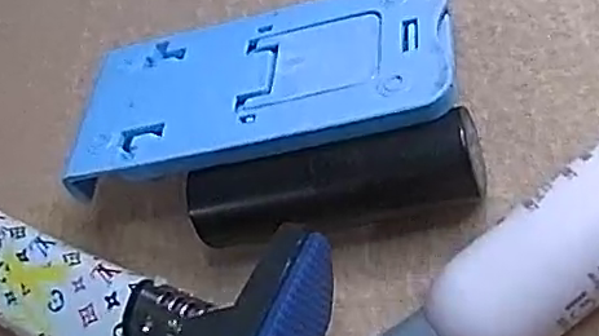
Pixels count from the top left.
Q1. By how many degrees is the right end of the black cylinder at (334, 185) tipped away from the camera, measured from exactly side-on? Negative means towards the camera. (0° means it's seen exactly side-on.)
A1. -19

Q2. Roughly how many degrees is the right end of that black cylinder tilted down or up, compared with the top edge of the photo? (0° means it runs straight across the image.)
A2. 12° up

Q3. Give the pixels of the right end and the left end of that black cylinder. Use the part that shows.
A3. (480, 153) and (189, 215)

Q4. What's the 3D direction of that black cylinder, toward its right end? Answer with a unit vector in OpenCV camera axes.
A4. [0.91, -0.20, -0.36]

